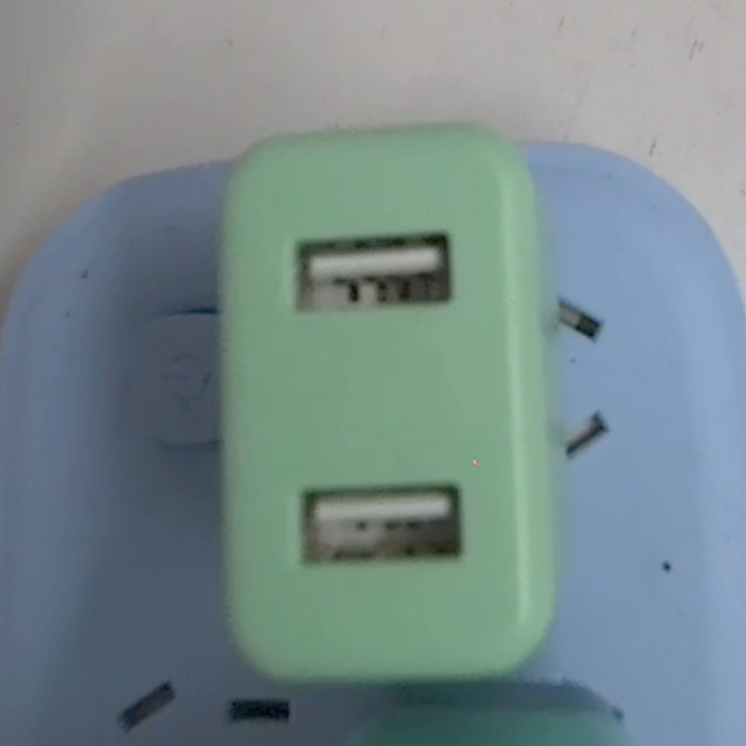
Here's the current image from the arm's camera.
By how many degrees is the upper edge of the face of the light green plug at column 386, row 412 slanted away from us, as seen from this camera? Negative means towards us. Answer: -3
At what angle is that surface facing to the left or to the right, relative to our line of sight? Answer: left by 11°
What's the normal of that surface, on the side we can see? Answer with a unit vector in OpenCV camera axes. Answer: x=-0.21, y=0.02, z=-0.98
